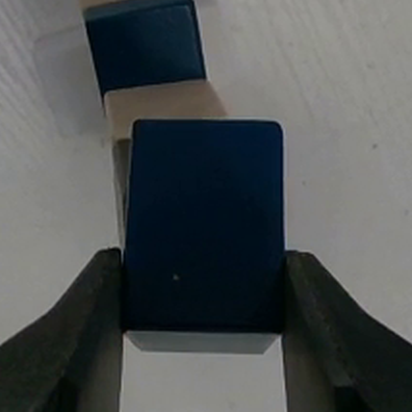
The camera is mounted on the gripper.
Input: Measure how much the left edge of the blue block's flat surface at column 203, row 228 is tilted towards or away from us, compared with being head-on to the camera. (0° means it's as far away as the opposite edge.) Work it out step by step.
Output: Normal (right, down, forward): x=0.01, y=-0.26, z=-0.97
Result: Towards us by 1 degree
